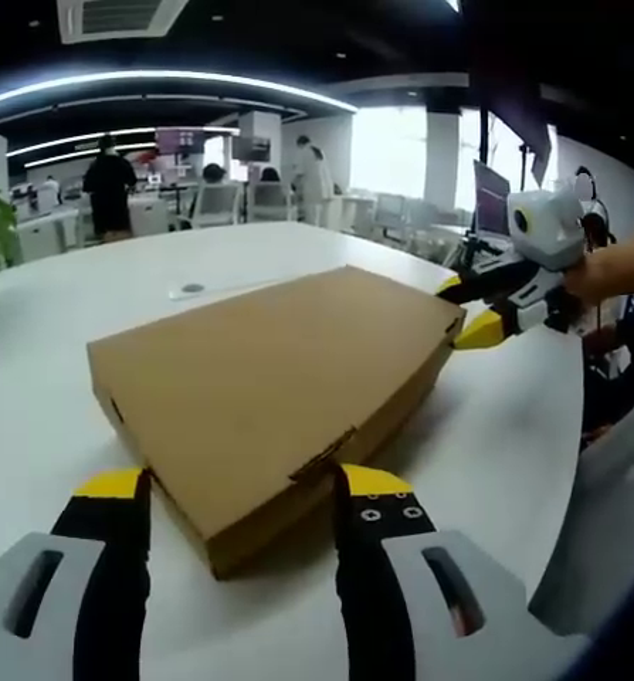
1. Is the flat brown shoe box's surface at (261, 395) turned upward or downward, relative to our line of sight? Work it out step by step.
Normal (right, down, forward): x=0.15, y=-0.83, z=-0.53
Result: upward
